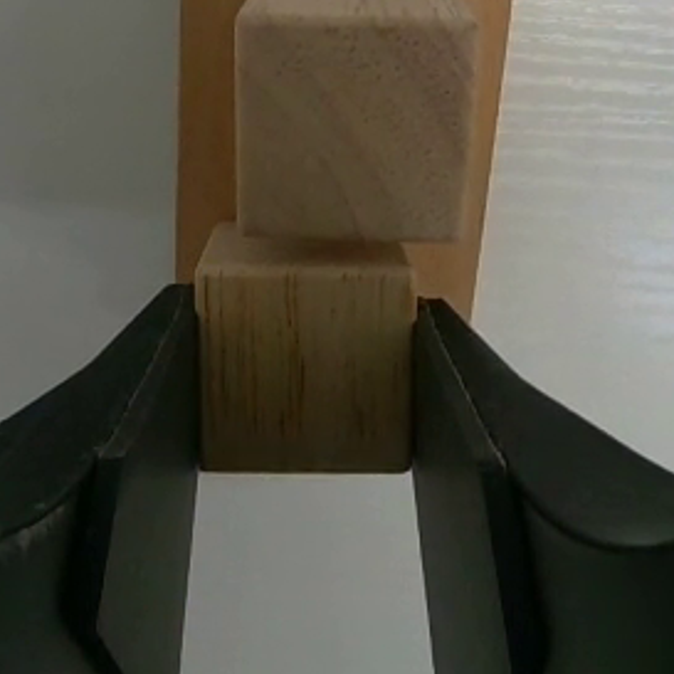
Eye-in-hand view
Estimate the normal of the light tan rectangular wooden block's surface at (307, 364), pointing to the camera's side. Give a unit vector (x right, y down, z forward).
x=0.02, y=0.35, z=-0.94
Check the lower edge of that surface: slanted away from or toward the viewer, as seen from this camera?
Away
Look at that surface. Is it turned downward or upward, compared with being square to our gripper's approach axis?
Up
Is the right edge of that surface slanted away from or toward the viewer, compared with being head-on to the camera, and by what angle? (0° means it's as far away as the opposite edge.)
0°
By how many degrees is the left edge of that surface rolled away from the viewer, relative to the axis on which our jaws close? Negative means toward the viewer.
0
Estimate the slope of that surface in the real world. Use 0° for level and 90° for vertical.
9°
